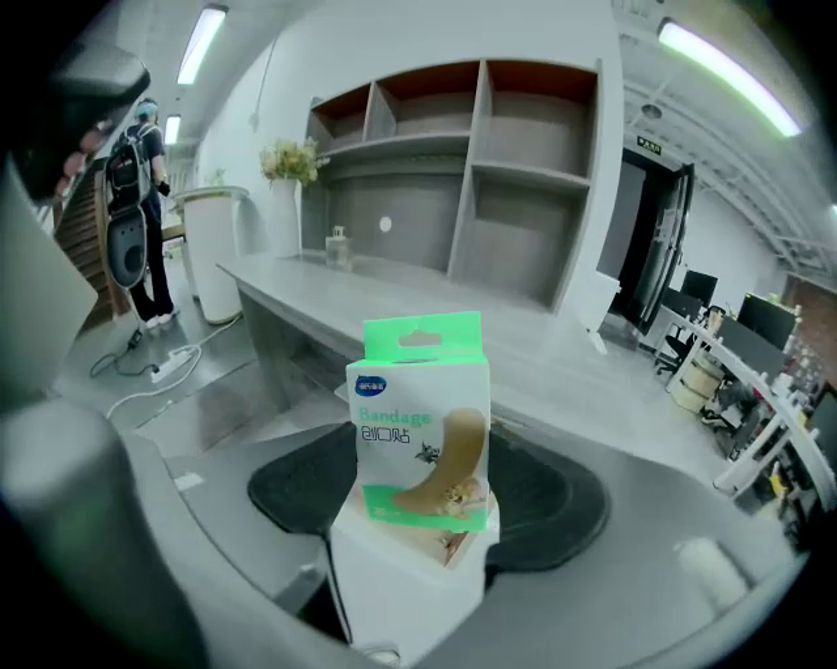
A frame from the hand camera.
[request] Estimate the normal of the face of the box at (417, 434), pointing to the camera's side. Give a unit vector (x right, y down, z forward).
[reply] [-0.15, -0.01, -0.99]
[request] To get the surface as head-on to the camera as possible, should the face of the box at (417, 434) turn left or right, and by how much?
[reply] Turn it right by 10 deg.
